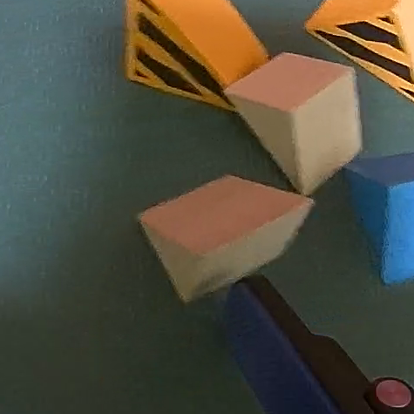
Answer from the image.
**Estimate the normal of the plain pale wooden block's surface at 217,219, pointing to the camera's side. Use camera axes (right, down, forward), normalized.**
x=-0.18, y=-0.83, z=-0.52

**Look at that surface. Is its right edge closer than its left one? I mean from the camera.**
yes

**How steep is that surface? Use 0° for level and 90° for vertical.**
34 degrees

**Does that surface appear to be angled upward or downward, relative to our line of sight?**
up

